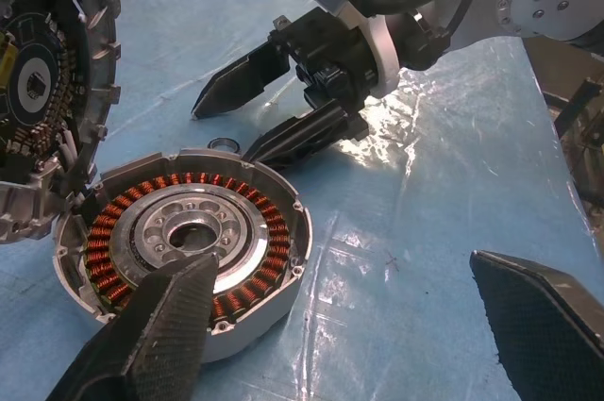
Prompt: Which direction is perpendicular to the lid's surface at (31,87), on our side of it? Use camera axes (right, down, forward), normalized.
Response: [0.97, 0.23, -0.01]

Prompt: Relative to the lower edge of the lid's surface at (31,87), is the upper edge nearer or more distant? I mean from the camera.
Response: Nearer.

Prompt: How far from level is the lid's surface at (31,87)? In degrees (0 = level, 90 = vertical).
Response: 89°.

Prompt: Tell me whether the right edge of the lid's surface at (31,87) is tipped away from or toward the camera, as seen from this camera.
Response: Away.

